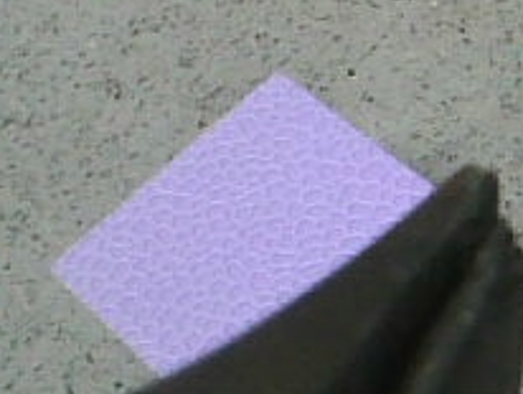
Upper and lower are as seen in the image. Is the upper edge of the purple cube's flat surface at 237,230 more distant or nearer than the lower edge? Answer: More distant.
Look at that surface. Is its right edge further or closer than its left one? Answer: Closer.
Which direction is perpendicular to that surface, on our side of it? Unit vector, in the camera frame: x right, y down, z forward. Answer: [-0.35, -0.48, -0.81]
